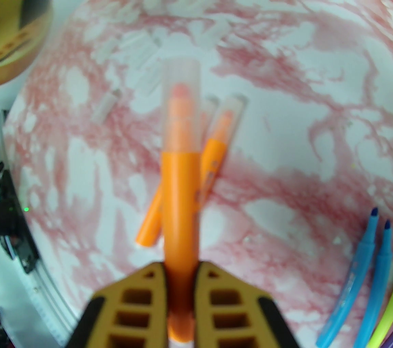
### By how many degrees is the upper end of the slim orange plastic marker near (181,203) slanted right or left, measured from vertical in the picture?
1° right

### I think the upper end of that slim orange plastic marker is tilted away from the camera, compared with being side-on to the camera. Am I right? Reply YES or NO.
NO

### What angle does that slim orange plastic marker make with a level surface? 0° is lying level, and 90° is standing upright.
9°

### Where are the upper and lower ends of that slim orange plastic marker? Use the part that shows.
(183,58) and (179,342)

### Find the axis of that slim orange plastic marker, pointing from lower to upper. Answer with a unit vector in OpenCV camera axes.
x=0.02, y=-1.00, z=-0.07

